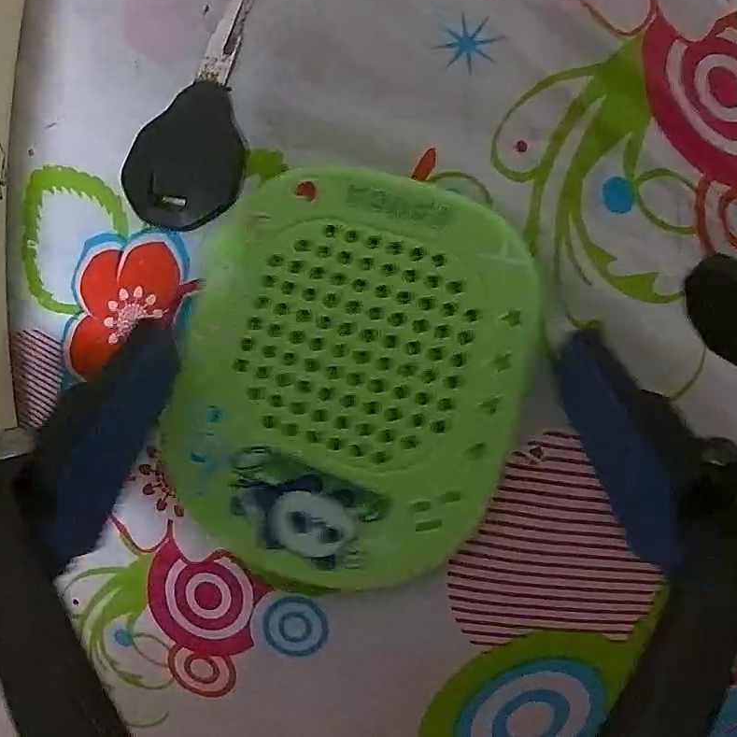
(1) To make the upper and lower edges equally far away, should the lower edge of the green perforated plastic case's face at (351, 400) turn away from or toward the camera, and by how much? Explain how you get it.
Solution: Normal (right, down, forward): [-0.06, 0.00, -1.00]
Result: turn it 3° toward the camera
